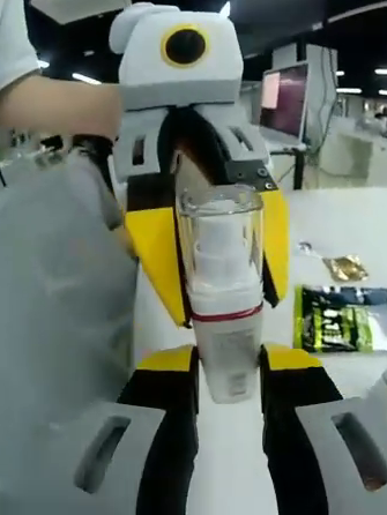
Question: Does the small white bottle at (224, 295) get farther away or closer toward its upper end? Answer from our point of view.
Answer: closer

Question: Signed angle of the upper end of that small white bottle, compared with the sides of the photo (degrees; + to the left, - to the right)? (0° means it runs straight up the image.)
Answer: 5

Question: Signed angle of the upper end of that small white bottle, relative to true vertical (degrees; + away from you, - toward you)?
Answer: 11

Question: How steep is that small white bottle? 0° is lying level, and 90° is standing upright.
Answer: 79°

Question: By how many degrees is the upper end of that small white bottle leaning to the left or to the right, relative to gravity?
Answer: left by 2°

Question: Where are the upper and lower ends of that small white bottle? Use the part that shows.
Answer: (216, 186) and (234, 402)

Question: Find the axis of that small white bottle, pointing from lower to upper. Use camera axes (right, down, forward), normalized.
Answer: [-0.11, -0.92, -0.37]

